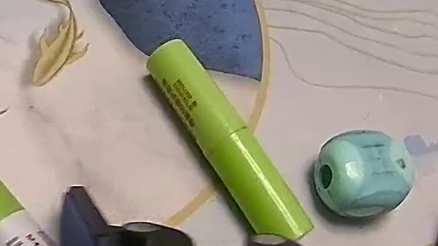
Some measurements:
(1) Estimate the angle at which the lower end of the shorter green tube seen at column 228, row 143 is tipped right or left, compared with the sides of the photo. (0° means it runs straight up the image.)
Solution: Right by 33 deg
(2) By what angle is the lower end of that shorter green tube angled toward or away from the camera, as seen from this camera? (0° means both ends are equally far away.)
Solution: Toward the camera by 14 deg
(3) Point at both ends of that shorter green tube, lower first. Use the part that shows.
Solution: column 291, row 244 and column 160, row 45
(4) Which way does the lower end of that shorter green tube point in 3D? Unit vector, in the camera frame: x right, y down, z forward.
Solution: x=0.55, y=0.79, z=-0.26
